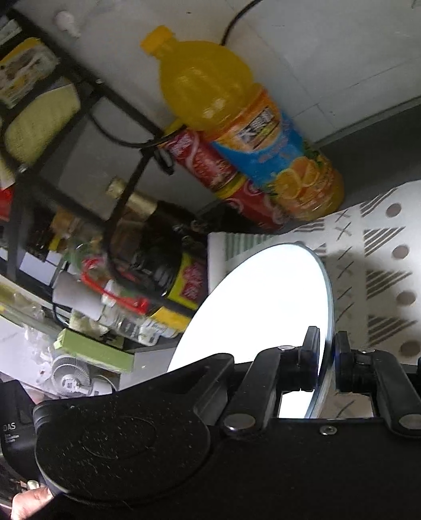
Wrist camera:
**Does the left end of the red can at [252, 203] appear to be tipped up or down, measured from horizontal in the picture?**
Up.

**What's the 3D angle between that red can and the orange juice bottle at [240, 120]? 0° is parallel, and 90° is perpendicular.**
4 degrees.

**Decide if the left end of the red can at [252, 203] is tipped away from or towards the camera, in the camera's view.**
Towards.

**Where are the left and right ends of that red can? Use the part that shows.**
[223, 180] and [281, 226]

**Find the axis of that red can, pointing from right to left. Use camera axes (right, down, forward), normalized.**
(-0.78, -0.44, -0.43)

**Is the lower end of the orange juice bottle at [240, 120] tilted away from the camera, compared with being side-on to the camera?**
Yes.

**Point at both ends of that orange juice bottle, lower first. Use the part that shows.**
[330, 214] and [150, 32]

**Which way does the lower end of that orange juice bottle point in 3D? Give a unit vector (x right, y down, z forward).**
(0.77, 0.51, 0.40)

